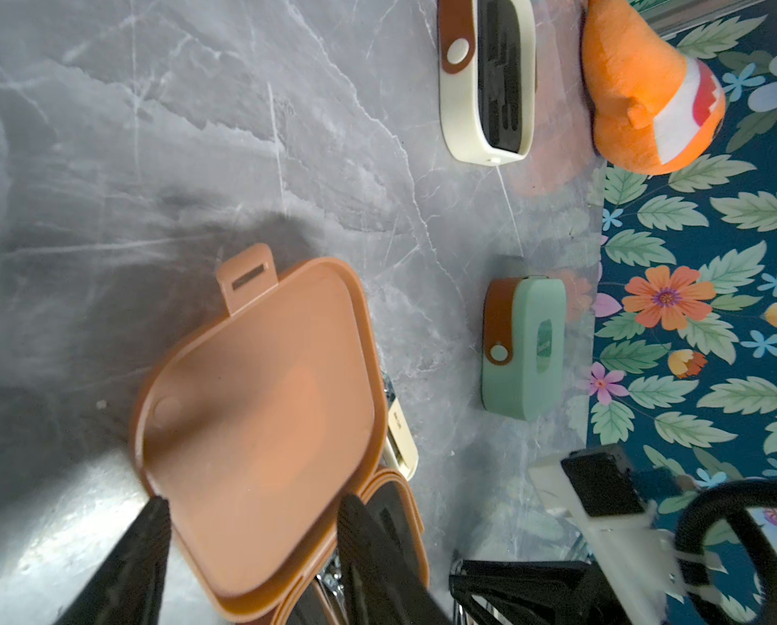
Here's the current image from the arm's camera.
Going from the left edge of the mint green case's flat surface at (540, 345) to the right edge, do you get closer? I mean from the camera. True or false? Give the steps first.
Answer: Normal (right, down, forward): [0.82, 0.05, -0.57]
Result: False.
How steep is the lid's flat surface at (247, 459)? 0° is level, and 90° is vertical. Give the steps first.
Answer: Normal (right, down, forward): [0.83, -0.01, -0.56]
Up: [0.84, 0.05, -0.54]
Result: 4°.
